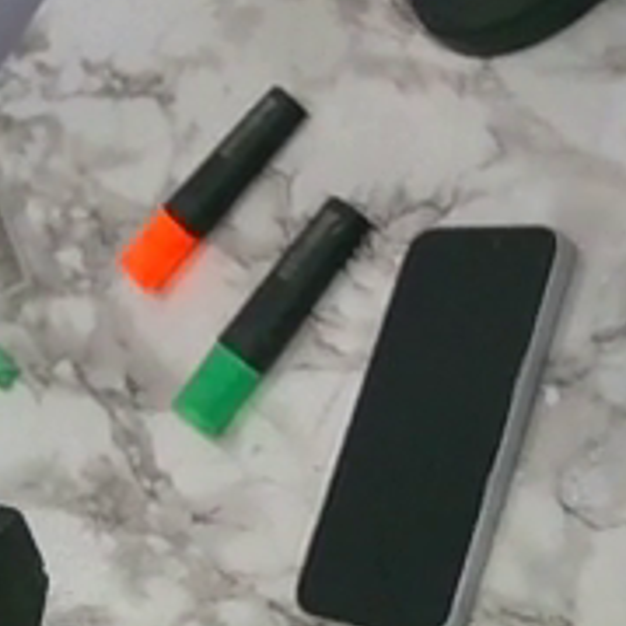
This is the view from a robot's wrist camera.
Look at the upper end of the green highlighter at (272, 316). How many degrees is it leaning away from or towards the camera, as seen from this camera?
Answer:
Towards the camera by 1 degree
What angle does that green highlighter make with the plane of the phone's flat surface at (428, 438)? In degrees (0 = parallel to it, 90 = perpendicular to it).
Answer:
3 degrees
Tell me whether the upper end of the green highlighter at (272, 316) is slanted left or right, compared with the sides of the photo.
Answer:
Right
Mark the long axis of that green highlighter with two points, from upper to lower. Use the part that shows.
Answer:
(352, 206) and (192, 426)
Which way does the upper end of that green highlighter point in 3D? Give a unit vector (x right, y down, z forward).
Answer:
(0.59, -0.81, 0.01)
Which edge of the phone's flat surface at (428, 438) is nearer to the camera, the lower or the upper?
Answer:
The lower edge
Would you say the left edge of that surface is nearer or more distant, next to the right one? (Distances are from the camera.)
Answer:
More distant
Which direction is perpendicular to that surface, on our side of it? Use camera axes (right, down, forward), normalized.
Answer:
(-0.65, -0.41, -0.64)
